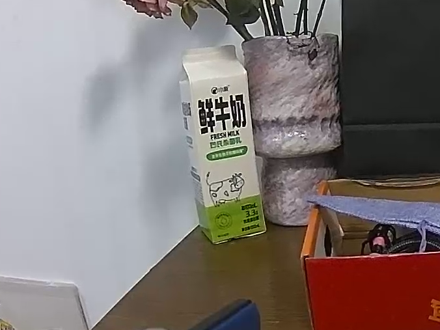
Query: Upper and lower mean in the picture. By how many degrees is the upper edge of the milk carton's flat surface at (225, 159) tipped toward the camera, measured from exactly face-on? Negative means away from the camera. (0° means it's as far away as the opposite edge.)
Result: 8
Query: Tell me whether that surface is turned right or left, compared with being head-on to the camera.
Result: right
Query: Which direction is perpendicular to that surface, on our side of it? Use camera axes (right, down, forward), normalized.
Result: x=0.24, y=0.14, z=-0.96
